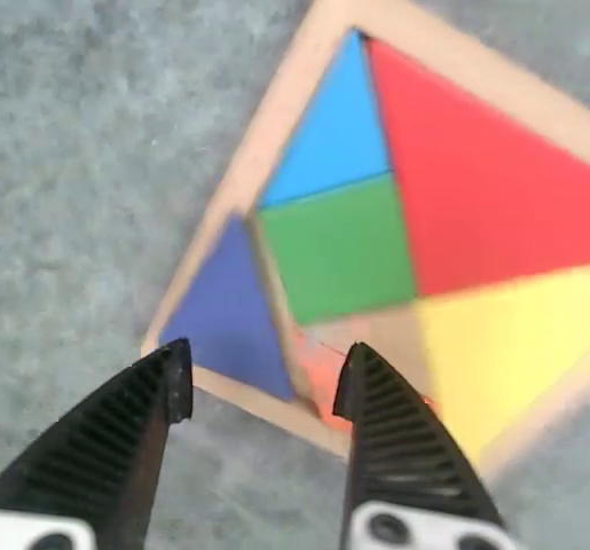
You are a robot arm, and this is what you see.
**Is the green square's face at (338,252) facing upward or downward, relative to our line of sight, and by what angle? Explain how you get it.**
Normal (right, down, forward): (0.05, 0.48, -0.88)
Result: Down by 26°

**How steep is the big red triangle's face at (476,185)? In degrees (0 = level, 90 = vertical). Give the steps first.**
Normal (right, down, forward): (0.04, 0.47, -0.88)
Up: (0.08, 0.48, -0.88)
Result: 3°

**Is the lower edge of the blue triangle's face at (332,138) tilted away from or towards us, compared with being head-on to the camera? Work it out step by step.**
Normal (right, down, forward): (0.07, 0.47, -0.88)
Result: Away

